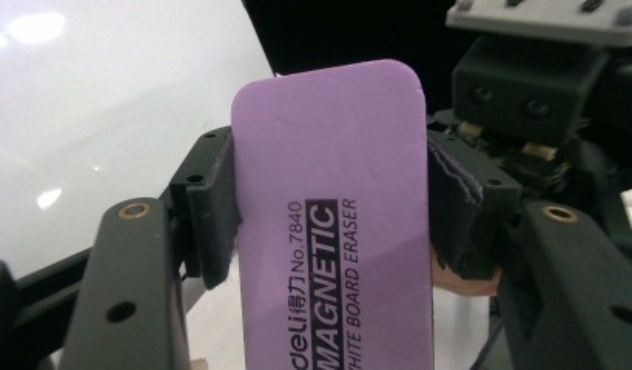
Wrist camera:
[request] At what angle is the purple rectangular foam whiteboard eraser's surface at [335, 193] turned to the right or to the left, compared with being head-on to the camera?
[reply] 11 degrees left
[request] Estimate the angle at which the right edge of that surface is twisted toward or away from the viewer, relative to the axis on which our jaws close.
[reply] 16 degrees toward
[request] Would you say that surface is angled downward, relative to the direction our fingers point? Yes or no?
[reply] no
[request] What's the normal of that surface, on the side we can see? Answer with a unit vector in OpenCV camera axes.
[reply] x=-0.25, y=0.10, z=-0.96
